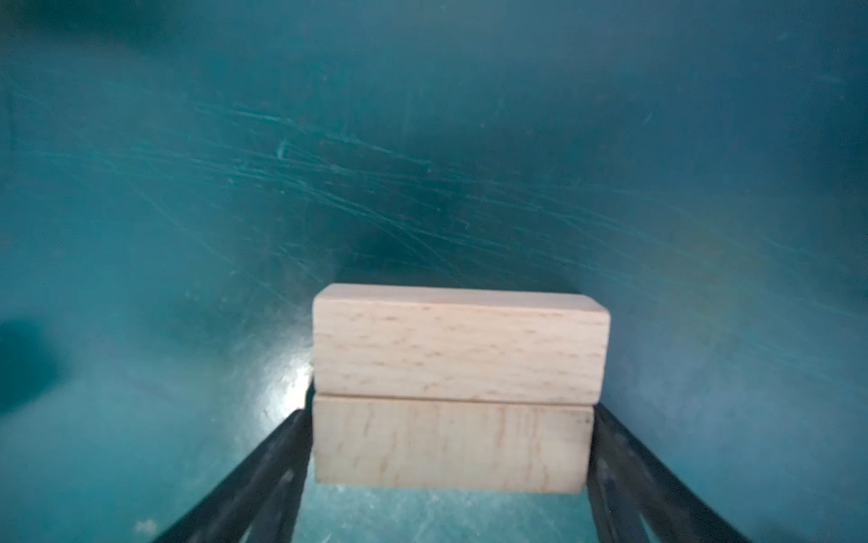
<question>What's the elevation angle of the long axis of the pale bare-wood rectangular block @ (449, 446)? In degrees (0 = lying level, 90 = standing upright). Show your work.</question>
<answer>Ends: left (306, 436); right (601, 456)
Axis, right to left (right, down, forward): (-1.00, -0.07, -0.01)
Up: (-0.01, 0.23, -0.97)
Result: 0 deg</answer>
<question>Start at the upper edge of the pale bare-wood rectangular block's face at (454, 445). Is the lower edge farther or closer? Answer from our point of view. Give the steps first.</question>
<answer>Normal (right, down, forward): (0.00, 0.21, -0.98)
Result: Farther</answer>
